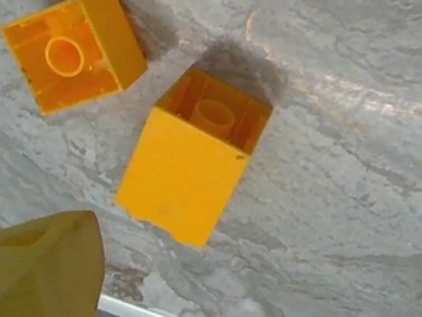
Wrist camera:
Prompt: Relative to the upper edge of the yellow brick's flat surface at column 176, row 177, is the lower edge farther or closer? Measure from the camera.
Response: farther

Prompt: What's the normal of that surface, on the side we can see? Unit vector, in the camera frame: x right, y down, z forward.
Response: x=-0.30, y=0.52, z=-0.80

